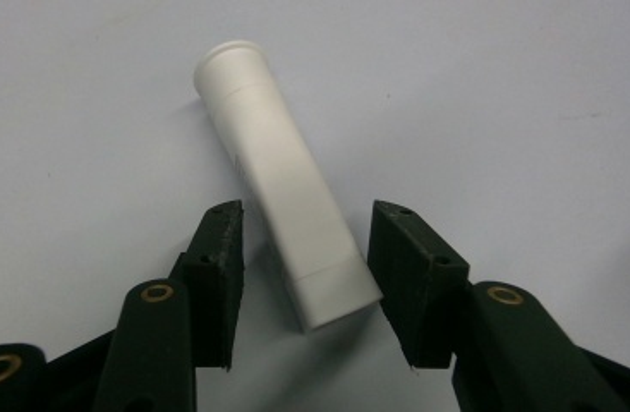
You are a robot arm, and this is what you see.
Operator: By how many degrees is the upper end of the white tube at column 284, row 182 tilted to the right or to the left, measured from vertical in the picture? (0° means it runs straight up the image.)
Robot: To the left by 26°
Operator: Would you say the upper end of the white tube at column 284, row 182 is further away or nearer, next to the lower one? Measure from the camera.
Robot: Further away
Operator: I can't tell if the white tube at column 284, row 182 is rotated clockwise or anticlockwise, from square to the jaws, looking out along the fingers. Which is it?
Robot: Anticlockwise
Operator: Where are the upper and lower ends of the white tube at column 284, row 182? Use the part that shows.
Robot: column 218, row 46 and column 347, row 315
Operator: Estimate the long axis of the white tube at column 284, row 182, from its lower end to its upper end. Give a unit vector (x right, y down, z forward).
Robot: [-0.42, -0.85, 0.32]
